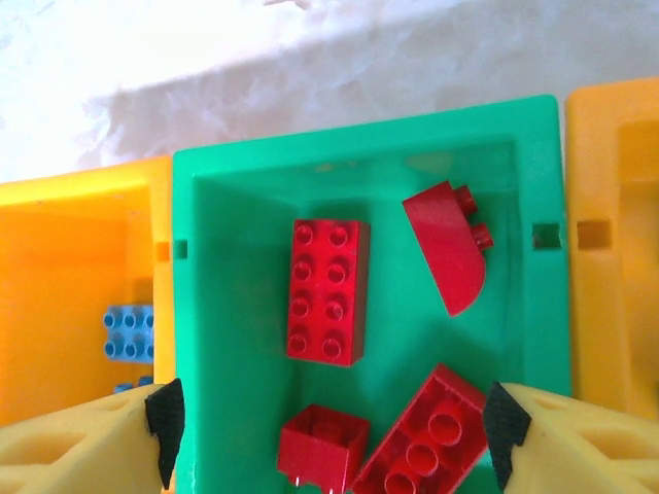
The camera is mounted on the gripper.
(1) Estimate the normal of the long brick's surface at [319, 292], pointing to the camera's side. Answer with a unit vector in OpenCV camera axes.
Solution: [-0.31, -0.05, -0.95]
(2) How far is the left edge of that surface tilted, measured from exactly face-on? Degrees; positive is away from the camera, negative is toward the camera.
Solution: 20
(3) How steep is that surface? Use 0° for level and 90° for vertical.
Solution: 4°
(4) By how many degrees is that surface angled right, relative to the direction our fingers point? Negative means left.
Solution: -21
